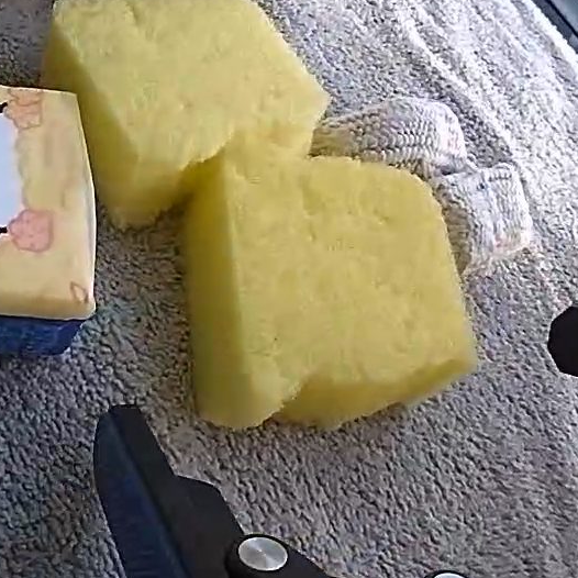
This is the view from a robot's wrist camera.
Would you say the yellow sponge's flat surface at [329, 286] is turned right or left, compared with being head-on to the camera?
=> Right.
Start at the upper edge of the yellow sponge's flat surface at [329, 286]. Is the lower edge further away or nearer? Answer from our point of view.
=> Nearer.
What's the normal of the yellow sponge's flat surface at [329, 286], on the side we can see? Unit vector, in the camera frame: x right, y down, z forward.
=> x=0.48, y=-0.44, z=-0.76
